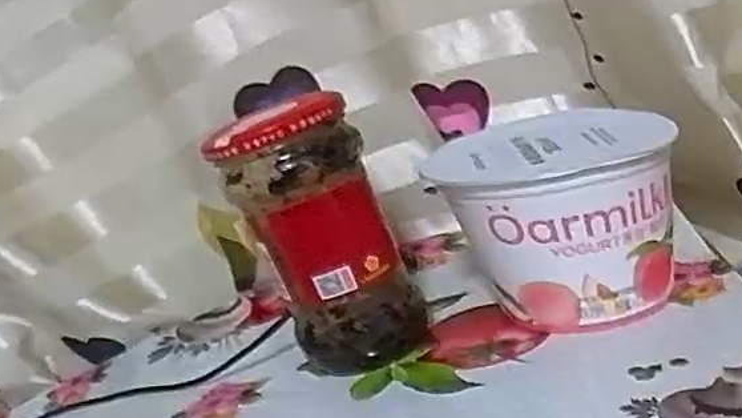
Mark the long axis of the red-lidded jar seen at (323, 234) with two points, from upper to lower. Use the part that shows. (265, 107) and (379, 366)
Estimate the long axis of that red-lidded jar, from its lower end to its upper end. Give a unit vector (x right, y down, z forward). x=-0.33, y=-0.90, z=-0.28
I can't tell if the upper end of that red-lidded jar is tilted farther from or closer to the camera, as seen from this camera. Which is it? Closer
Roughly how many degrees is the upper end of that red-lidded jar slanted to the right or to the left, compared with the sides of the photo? Left by 24°
